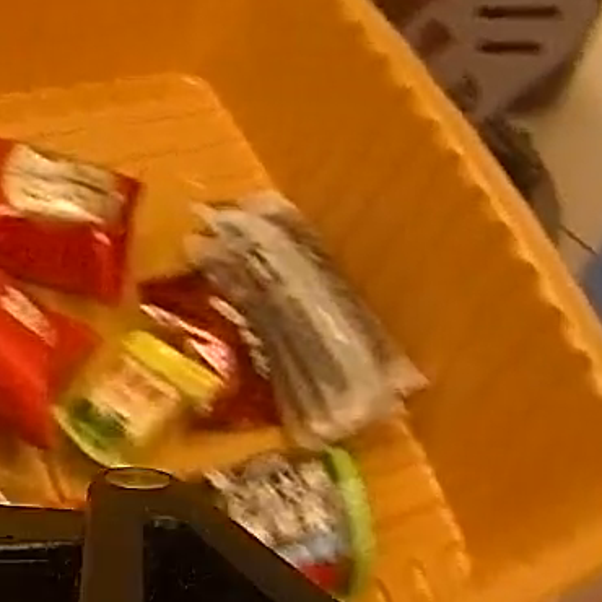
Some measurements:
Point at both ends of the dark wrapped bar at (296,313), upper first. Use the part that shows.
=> (222,194) and (365,434)
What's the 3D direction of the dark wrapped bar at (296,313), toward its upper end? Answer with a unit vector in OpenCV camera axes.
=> x=-0.53, y=-0.76, z=0.37
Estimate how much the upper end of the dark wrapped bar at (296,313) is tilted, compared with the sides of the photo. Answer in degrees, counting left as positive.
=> 31
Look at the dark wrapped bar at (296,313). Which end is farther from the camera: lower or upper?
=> upper
